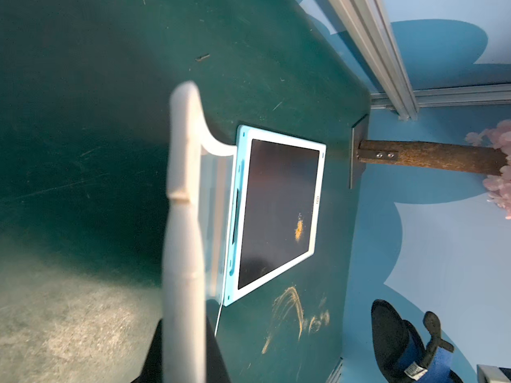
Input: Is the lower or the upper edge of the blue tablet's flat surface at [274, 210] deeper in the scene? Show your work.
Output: Normal (right, down, forward): x=0.86, y=0.18, z=-0.48
Result: The lower edge
